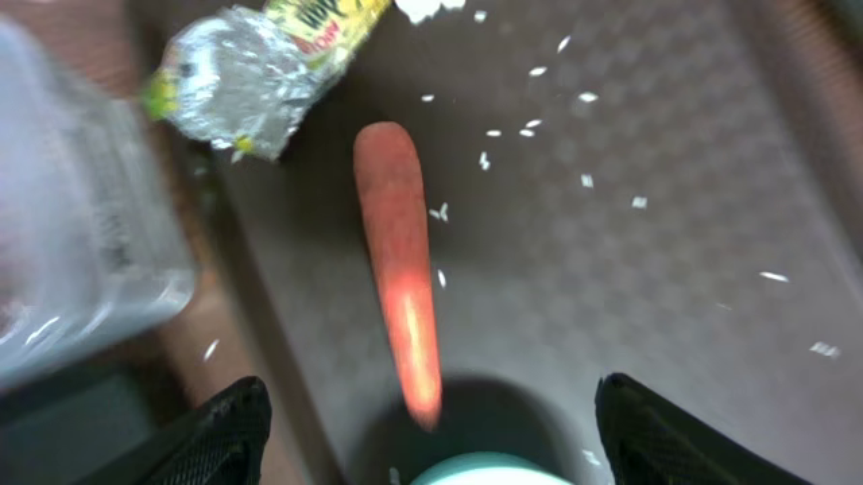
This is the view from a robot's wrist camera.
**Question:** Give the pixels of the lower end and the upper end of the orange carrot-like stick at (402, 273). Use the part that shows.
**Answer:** (426, 428) and (380, 122)

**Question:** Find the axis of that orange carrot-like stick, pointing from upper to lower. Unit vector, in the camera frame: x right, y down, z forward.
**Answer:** x=0.14, y=0.99, z=0.04

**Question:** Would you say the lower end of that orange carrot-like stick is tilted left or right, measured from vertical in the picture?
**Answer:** right

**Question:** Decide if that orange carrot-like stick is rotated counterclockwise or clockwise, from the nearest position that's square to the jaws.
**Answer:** counterclockwise

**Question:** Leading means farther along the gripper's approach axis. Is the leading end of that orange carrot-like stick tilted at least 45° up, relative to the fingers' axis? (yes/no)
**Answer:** yes

